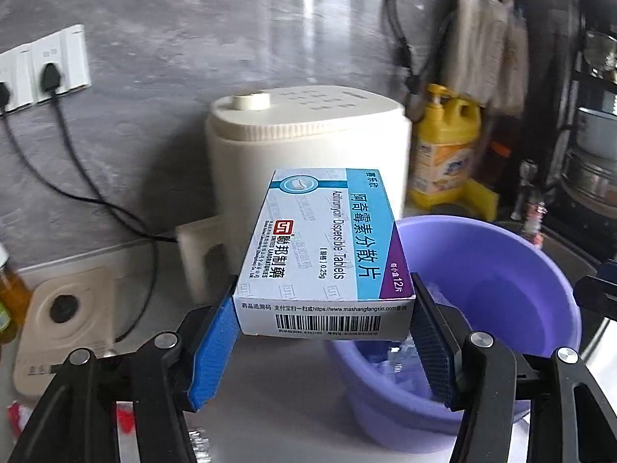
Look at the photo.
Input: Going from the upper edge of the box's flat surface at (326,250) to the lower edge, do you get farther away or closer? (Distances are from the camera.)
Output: closer
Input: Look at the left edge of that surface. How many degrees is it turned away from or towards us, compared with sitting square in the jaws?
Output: 1 degree away from us
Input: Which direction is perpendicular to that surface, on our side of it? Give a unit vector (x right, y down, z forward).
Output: [-0.02, -0.79, -0.61]
